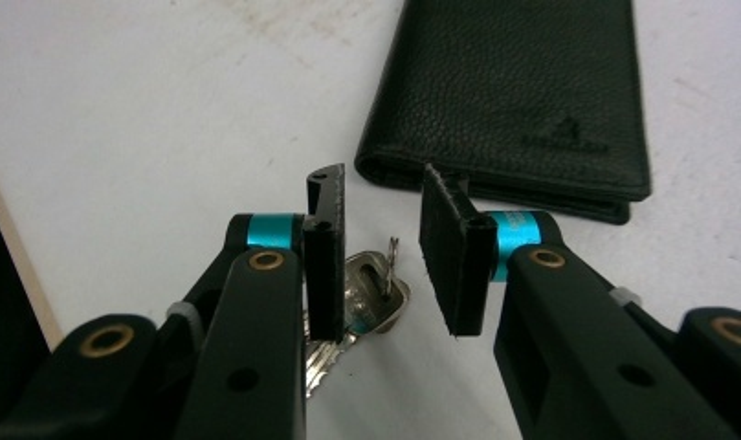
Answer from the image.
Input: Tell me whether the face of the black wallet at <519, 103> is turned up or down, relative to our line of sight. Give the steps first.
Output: Normal (right, down, forward): (-0.06, -0.44, -0.89)
Result: up
